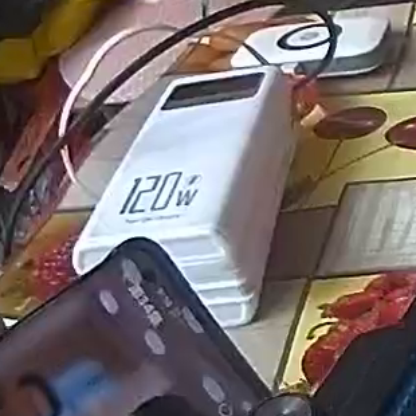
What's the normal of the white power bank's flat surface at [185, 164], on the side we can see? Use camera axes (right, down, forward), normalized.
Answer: [-0.29, -0.84, -0.46]
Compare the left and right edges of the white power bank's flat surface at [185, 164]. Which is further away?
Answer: left
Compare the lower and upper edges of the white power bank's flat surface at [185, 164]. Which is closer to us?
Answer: lower
